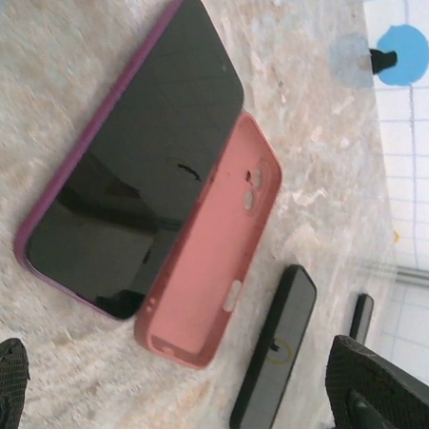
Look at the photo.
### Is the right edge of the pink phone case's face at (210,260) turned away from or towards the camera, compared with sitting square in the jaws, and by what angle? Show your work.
Normal (right, down, forward): [0.82, 0.14, -0.56]
Line between the fingertips: [0.99, -0.01, 0.10]
Result: Away by 49 degrees.

